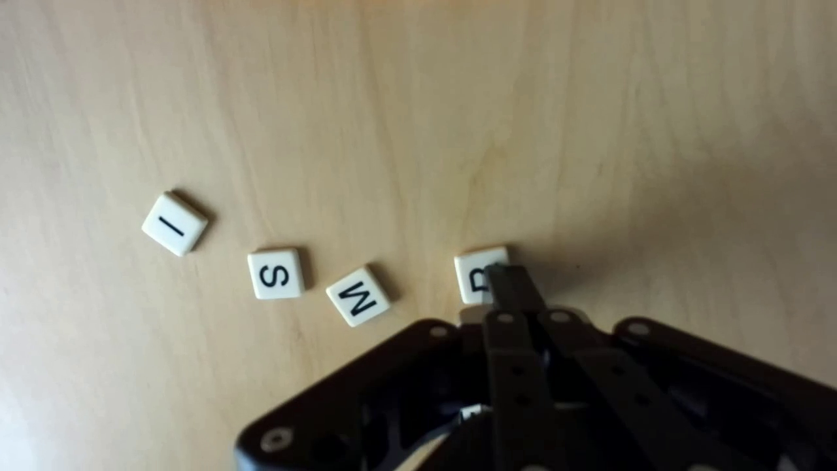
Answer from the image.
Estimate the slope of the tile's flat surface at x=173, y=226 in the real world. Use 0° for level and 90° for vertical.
1 deg

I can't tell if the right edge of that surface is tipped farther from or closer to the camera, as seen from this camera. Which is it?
closer

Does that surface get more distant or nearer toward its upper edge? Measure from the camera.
nearer

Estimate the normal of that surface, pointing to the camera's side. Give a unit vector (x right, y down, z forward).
x=-0.10, y=0.27, z=-0.96

